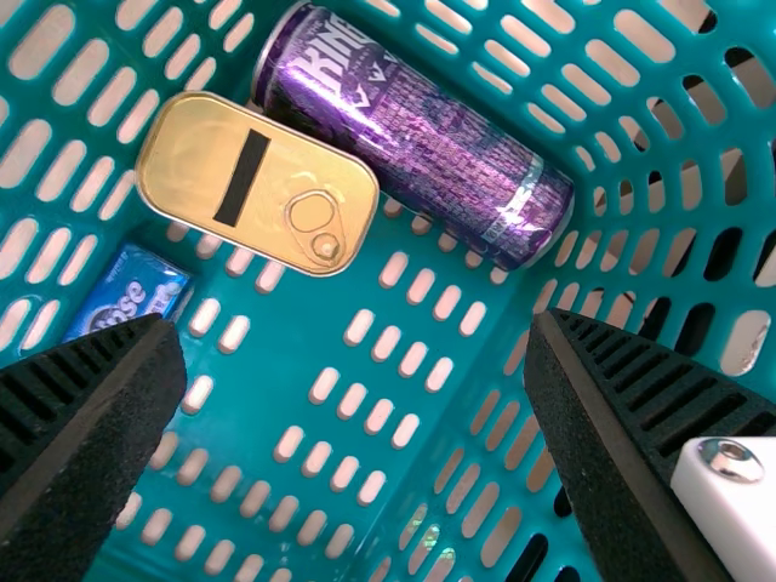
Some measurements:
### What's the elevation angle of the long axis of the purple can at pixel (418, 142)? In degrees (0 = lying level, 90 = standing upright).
0 deg

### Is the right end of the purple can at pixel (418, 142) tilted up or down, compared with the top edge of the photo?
Down

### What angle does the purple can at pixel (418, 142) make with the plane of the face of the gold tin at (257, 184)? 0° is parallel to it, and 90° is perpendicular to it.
1 deg

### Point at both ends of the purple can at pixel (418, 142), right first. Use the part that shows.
(553, 242) and (271, 35)

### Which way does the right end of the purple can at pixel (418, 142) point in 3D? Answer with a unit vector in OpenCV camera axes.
x=0.82, y=0.55, z=0.15

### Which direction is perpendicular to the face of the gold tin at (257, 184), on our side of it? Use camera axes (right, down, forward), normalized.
x=0.12, y=0.07, z=-0.99

